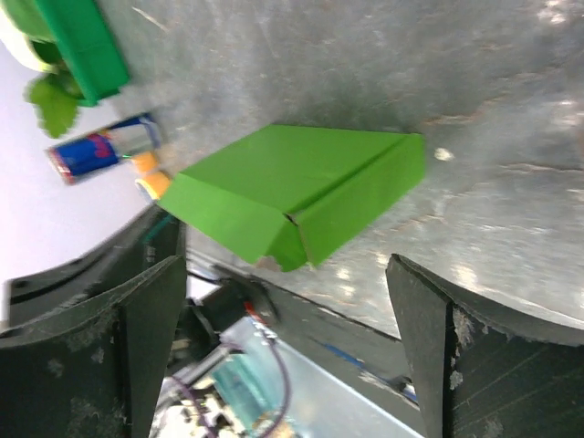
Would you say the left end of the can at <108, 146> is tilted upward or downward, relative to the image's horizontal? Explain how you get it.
Ends: left <55, 167>; right <157, 127>
Result: Down.
